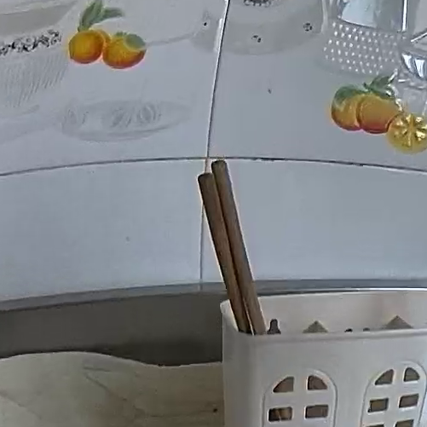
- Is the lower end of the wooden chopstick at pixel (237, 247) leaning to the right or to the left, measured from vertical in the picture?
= right
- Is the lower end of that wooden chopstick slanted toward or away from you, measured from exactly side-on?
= away
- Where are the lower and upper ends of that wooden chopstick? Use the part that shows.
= (259, 335) and (219, 159)
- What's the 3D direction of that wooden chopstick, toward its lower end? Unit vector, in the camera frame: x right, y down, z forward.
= [0.23, 0.87, 0.44]
